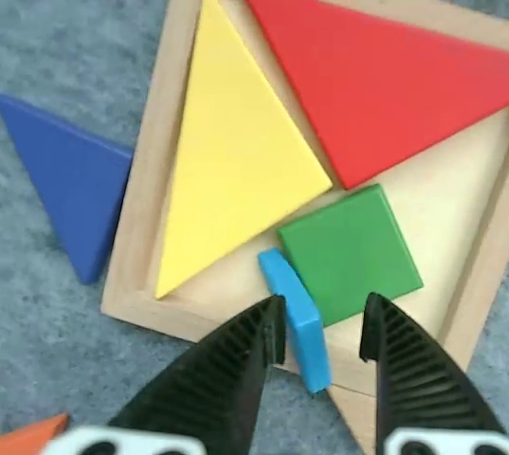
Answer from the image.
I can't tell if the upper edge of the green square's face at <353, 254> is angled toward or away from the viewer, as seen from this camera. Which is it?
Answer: toward
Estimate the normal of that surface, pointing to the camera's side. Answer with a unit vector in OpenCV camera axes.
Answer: [-0.19, 0.15, -0.97]
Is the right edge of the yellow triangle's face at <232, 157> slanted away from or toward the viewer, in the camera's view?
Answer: toward
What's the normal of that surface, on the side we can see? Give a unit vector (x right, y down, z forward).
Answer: [-0.22, 0.14, -0.96]
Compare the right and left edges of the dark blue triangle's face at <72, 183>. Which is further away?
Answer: left
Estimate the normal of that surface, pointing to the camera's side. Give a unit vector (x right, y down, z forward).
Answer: [-0.18, 0.17, -0.97]
